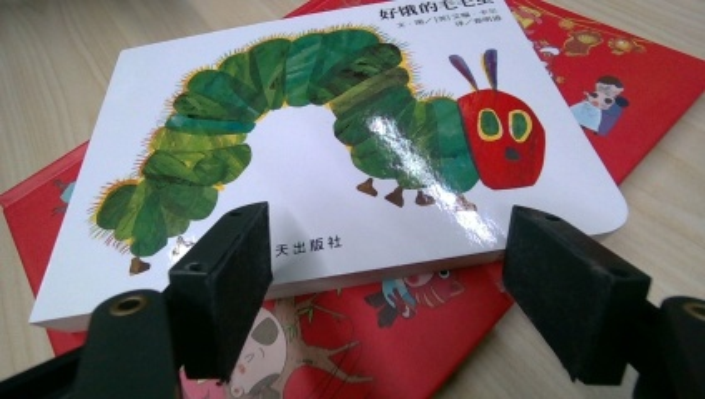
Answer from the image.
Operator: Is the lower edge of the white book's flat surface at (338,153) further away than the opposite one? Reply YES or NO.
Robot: NO
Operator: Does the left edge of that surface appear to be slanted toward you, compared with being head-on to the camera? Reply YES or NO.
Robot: NO
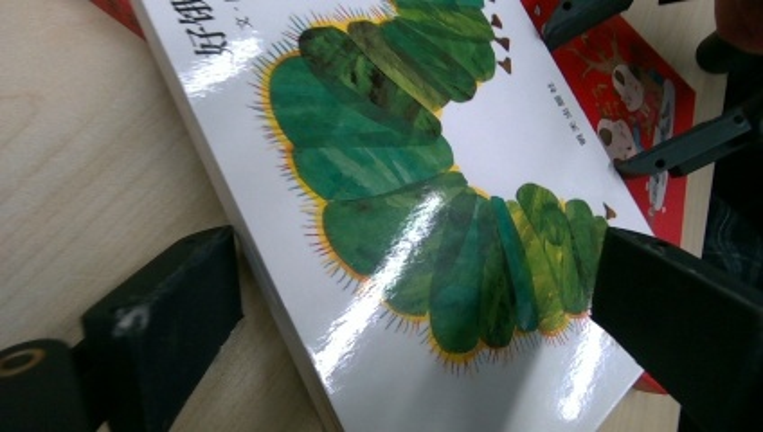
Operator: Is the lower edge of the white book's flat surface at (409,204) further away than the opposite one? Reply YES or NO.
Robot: NO
